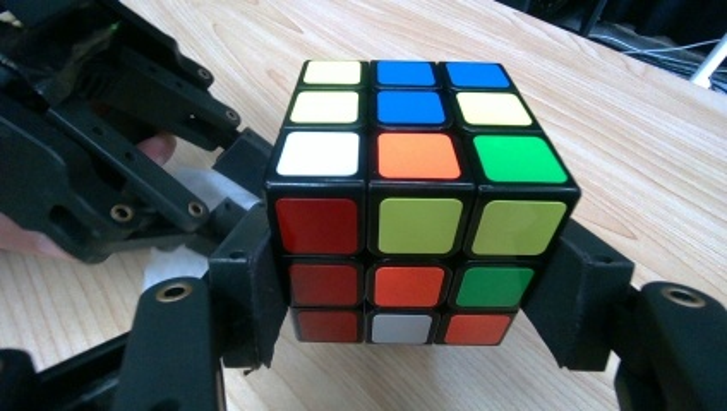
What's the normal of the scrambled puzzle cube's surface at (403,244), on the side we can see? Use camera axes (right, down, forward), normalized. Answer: [0.00, 0.65, -0.76]
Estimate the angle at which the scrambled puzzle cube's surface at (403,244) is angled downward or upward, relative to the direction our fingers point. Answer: Down by 23°.
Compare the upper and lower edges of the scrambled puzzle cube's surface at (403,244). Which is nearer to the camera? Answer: Upper.
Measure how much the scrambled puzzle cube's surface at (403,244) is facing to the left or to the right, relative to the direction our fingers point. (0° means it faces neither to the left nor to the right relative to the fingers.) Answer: 0°.
